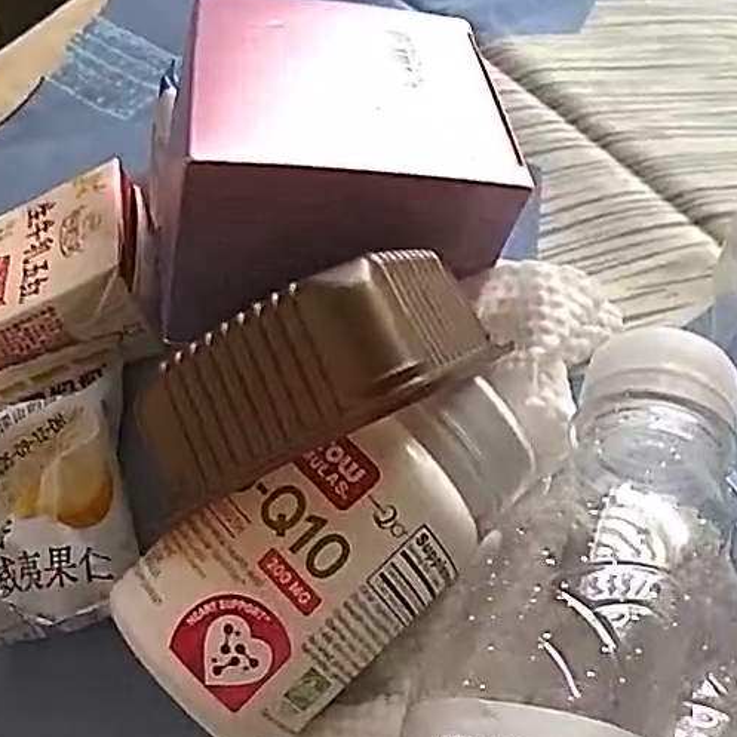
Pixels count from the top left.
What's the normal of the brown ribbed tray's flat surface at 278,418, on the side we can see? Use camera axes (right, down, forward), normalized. x=-0.41, y=0.06, z=-0.91
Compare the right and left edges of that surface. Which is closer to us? Right
